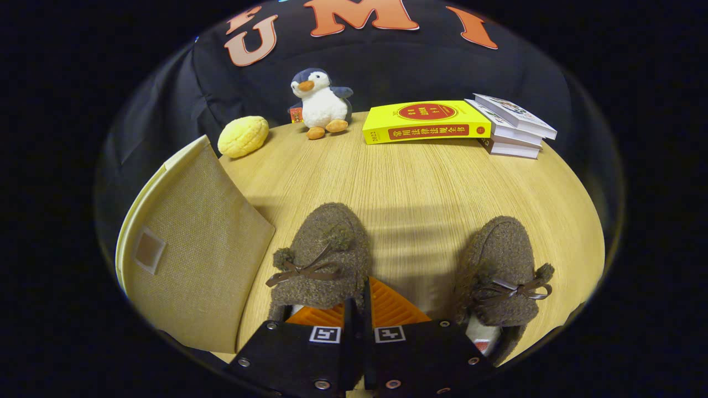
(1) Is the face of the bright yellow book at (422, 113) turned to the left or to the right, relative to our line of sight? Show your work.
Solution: Normal (right, down, forward): [-0.31, -0.63, -0.71]
Result: Left
